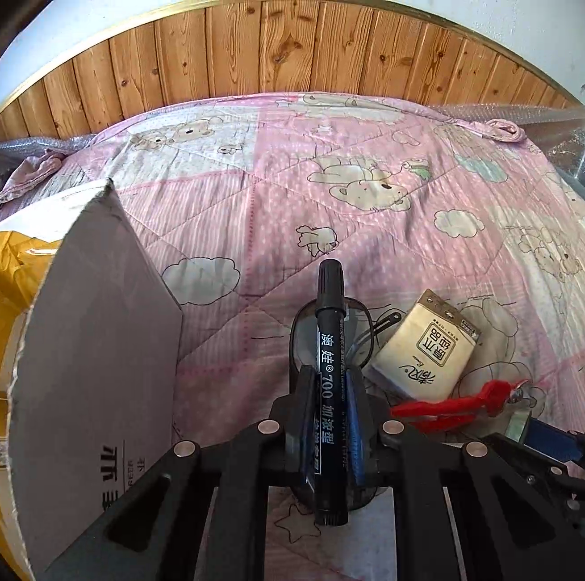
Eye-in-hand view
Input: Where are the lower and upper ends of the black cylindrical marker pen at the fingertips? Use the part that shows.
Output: column 330, row 525 and column 331, row 258
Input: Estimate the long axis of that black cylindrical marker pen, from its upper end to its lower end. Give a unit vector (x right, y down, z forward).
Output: x=-0.08, y=0.83, z=-0.55
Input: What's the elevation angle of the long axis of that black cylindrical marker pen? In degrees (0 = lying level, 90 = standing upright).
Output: 1 deg
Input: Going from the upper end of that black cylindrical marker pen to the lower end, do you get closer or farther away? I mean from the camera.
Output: closer
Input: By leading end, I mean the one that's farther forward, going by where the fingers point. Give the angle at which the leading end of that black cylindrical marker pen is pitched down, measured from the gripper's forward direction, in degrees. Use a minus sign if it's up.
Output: -44
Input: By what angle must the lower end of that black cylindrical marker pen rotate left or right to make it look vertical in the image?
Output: 0 deg
